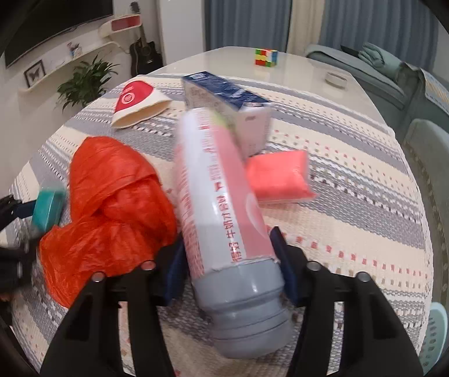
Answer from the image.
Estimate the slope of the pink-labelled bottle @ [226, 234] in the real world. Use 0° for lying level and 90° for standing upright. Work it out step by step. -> Ends: lower [259, 356]; upper [198, 108]
Axis, upper to lower (right, down, forward): [0.22, 0.82, -0.53]
Up: [-0.02, -0.62, -0.78]
Result: 6°
